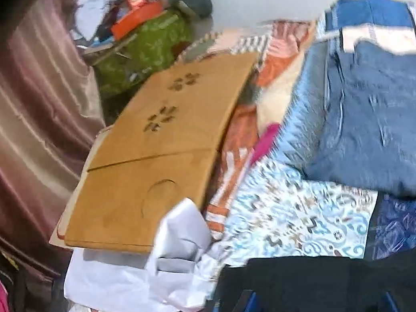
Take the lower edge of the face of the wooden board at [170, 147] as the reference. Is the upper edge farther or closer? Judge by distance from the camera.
Farther.
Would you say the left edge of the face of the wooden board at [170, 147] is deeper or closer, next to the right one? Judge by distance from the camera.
Deeper.
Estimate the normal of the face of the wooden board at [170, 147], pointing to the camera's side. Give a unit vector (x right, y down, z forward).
(-0.37, -0.65, -0.67)
